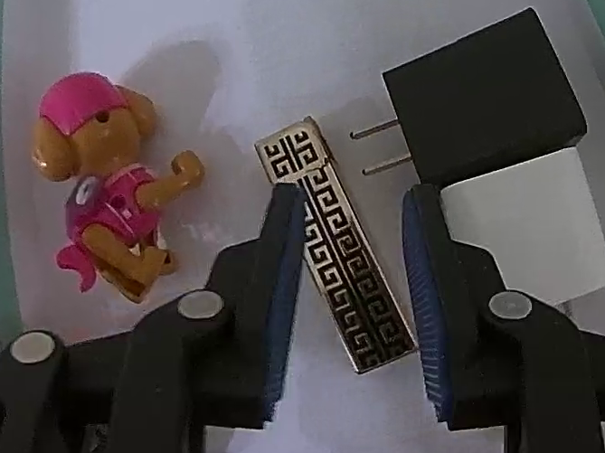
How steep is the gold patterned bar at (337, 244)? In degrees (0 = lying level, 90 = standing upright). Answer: 0 degrees
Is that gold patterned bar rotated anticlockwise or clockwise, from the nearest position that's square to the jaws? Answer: anticlockwise
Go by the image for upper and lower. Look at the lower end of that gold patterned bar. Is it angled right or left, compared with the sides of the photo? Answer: right
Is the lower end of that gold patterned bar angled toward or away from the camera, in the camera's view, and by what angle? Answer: 6 degrees toward the camera
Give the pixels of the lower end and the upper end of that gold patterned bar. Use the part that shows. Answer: (386, 363) and (290, 124)
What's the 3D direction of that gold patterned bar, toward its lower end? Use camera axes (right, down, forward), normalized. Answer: x=0.35, y=0.93, z=-0.15
